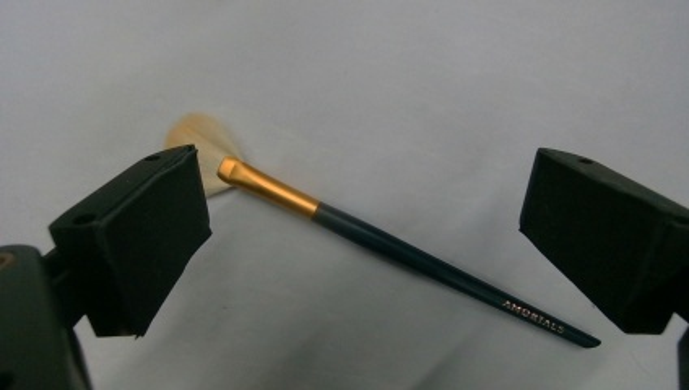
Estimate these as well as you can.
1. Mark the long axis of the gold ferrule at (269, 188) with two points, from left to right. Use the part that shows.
(219, 165) and (315, 210)
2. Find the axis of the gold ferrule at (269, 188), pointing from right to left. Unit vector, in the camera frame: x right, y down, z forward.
x=-0.90, y=-0.43, z=0.01
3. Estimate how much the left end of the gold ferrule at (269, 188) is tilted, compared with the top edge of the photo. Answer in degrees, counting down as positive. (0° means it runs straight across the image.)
-25
